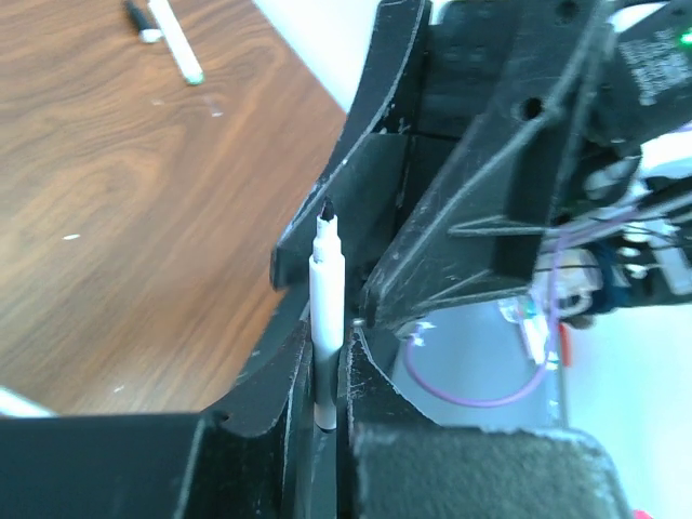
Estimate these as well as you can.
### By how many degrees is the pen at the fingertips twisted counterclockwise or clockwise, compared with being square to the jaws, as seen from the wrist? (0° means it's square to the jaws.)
2 deg CW

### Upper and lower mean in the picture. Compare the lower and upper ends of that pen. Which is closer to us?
upper

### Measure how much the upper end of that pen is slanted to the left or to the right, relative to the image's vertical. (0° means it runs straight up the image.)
1 deg right

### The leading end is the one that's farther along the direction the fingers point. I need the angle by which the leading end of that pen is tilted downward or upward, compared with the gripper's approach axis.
71 deg up

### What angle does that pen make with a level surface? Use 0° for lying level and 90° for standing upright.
40 deg

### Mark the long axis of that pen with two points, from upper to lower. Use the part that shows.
<327, 199> and <325, 430>

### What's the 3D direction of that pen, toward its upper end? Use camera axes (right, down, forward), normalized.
[0.03, -0.88, -0.47]

